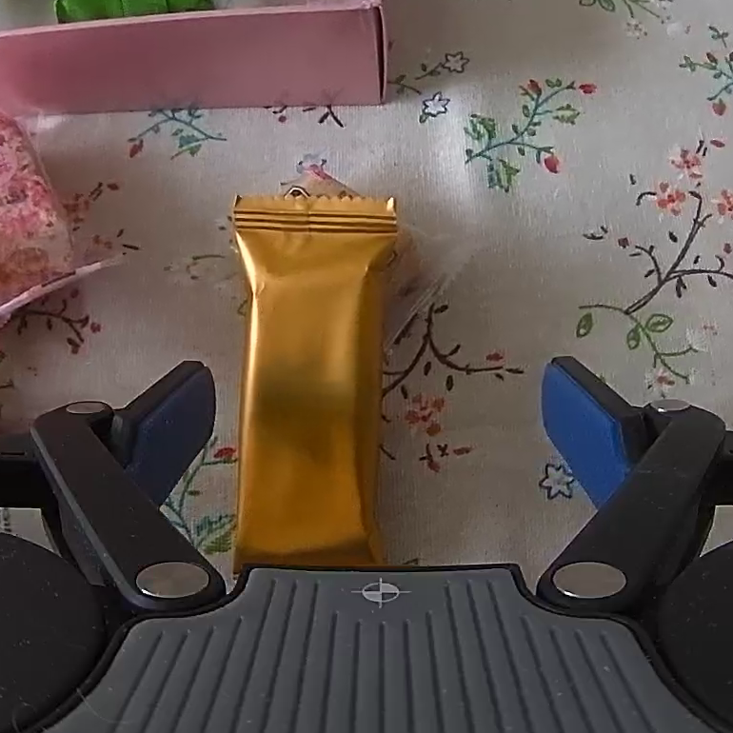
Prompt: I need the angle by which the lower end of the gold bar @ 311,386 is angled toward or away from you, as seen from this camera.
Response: Away by 1°

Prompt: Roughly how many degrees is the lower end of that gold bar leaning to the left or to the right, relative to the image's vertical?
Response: Left by 1°

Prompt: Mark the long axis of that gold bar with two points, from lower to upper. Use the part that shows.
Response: 309,575 and 317,195

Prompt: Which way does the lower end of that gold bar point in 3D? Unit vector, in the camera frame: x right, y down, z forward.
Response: x=-0.02, y=1.00, z=-0.01

